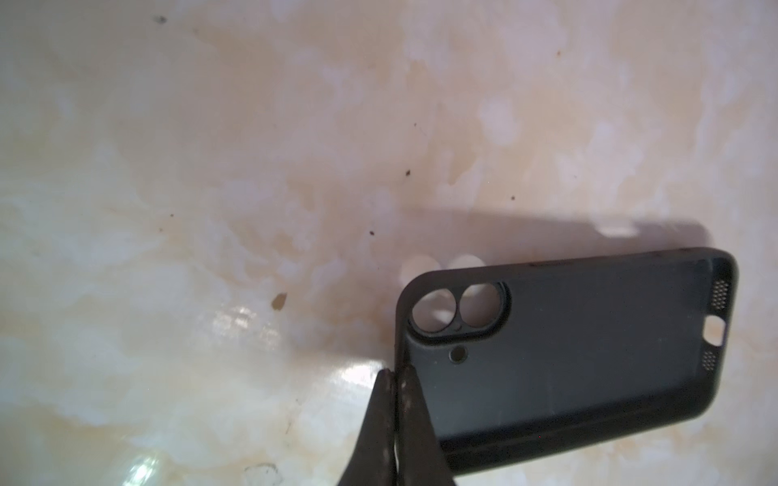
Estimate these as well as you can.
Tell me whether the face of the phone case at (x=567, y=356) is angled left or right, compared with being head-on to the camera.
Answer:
right
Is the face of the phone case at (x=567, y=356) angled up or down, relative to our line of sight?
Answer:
down
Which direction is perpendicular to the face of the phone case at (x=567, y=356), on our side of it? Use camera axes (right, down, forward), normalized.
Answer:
x=0.15, y=0.23, z=-0.96
